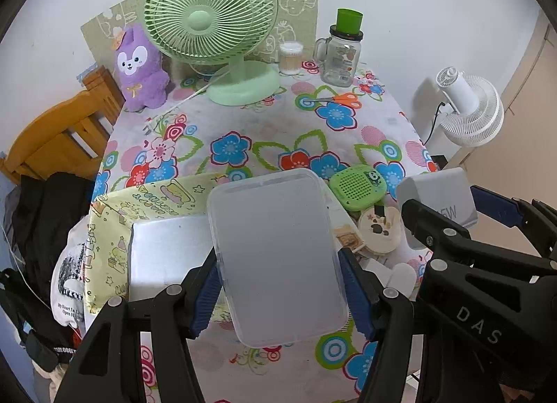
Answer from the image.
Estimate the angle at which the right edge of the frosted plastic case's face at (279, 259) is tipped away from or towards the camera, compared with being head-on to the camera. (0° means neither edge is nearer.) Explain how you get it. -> Normal (right, down, forward): (0.00, -0.16, -0.99)
Result: 0 deg
